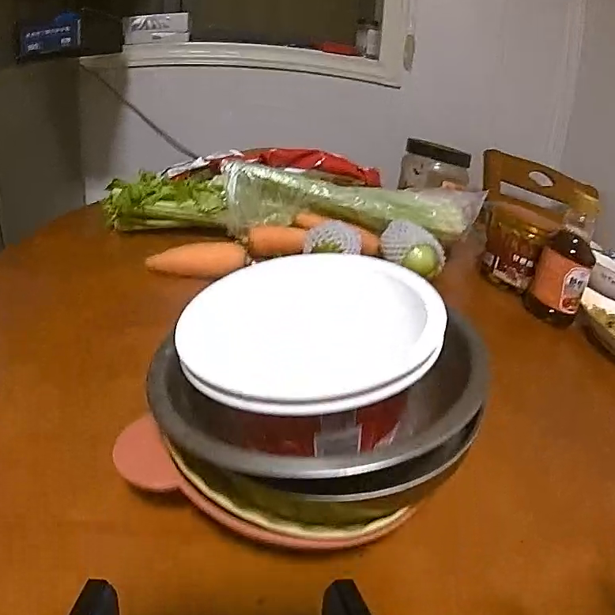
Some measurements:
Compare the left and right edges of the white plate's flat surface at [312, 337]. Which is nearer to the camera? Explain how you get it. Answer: Normal (right, down, forward): [-0.10, -0.85, -0.52]
Result: Right.
